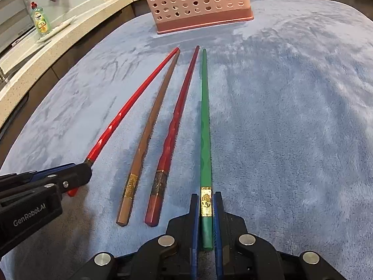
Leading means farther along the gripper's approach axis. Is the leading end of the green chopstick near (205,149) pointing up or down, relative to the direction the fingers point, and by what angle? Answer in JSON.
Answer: {"direction": "up", "degrees": 35}
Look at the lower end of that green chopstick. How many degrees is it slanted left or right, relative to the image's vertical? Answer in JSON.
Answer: {"direction": "right", "degrees": 1}
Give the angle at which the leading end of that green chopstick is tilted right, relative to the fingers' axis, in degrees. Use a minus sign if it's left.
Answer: -1
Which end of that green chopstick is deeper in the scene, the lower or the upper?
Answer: Upper
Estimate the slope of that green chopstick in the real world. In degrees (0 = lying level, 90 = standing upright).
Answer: 2 deg
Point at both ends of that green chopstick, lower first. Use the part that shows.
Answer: (207,250) and (204,49)
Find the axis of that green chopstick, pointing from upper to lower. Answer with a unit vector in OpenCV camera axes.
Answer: x=-0.05, y=0.74, z=-0.67
